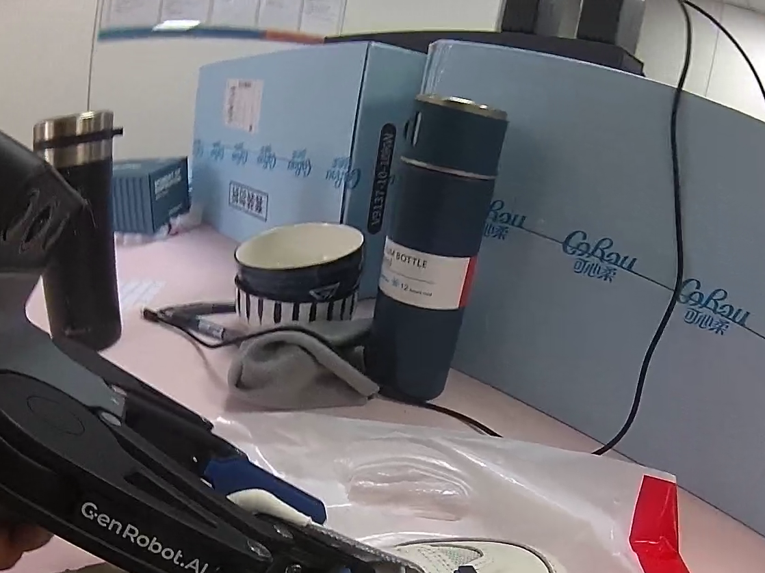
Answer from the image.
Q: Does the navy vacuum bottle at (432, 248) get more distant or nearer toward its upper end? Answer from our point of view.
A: nearer
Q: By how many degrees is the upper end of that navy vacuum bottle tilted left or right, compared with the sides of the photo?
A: right by 12 deg
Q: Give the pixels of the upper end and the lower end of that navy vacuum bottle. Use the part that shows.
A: (463, 98) and (401, 399)
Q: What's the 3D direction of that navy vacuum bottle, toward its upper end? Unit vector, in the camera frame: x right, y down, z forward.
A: (0.15, -0.93, -0.33)
